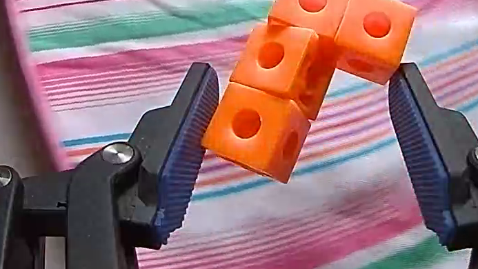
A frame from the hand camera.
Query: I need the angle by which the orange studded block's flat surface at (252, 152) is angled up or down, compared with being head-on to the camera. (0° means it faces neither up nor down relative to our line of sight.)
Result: 6 deg up
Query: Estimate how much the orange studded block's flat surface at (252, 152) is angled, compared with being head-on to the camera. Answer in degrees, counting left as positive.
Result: 11
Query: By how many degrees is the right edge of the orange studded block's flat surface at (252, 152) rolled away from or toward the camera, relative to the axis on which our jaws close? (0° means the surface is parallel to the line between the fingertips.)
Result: 5 deg toward
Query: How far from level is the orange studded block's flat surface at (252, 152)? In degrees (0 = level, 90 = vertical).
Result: 18 deg
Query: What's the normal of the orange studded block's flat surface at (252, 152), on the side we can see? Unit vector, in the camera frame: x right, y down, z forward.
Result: (-0.21, -0.14, -0.97)
